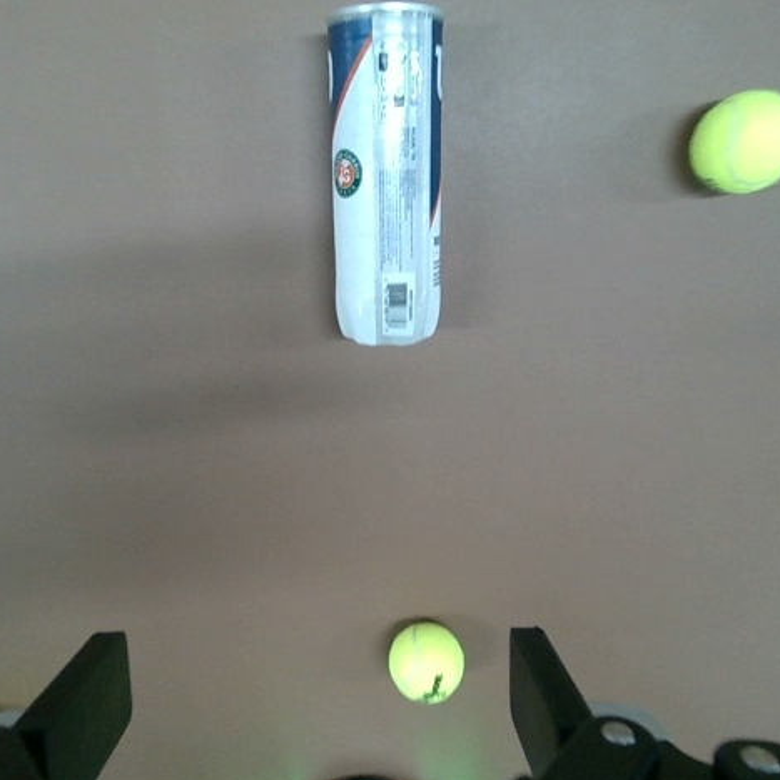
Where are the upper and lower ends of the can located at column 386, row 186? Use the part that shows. column 383, row 2 and column 389, row 345
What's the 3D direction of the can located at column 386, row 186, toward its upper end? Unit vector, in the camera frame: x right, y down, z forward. [-0.02, -0.95, -0.32]
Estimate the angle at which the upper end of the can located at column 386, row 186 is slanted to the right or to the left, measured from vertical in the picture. 1° left
